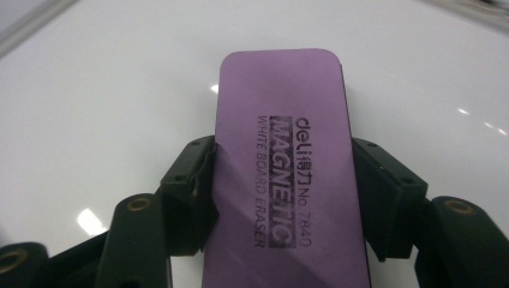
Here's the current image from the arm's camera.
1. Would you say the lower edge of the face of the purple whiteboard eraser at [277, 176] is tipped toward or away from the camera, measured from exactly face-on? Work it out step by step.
Normal (right, down, forward): x=-0.09, y=-0.31, z=-0.95
Result: toward
